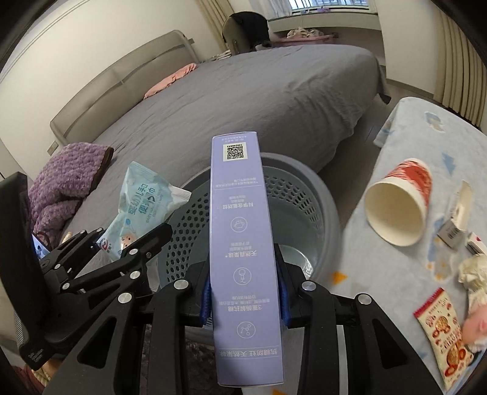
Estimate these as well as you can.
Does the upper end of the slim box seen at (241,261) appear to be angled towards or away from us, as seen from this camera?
Away.
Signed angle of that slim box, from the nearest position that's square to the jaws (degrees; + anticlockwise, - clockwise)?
5
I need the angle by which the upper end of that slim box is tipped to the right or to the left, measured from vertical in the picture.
3° left.
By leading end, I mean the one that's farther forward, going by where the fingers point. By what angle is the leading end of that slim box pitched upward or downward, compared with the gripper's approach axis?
49° up.
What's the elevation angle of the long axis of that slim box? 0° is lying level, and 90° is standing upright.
11°.
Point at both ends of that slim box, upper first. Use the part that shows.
(234,132) and (249,386)
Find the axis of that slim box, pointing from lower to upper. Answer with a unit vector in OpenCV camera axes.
[-0.06, -0.87, 0.49]
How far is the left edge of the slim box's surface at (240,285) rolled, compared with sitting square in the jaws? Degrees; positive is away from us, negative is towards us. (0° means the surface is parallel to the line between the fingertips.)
3
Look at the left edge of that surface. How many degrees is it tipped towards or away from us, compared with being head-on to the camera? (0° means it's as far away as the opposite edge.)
4° away.
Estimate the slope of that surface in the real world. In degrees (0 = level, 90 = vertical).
20°.
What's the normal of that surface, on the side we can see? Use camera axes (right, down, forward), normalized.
[-0.05, -0.50, -0.87]
